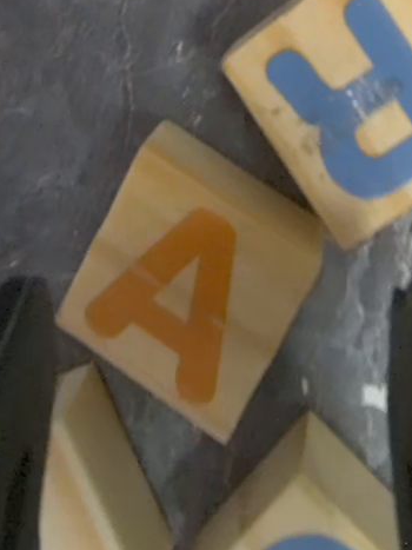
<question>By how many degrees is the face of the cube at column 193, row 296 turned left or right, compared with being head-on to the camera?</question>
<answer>left by 14 degrees</answer>
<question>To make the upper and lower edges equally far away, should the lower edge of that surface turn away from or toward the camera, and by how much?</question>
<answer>turn it toward the camera by 27 degrees</answer>
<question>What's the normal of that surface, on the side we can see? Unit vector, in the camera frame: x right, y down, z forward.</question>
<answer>[-0.20, 0.42, -0.89]</answer>
